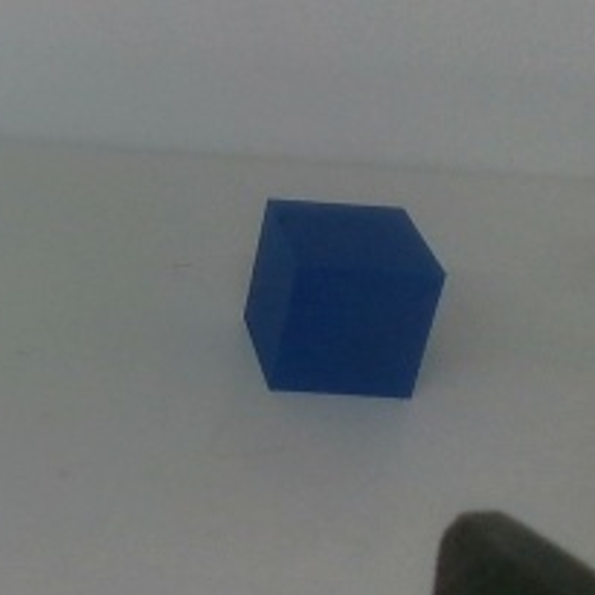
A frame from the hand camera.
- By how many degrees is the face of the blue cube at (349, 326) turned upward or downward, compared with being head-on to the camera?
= 34° down
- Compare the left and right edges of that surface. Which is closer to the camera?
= left
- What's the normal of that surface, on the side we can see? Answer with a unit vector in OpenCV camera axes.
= [0.13, 0.54, -0.83]
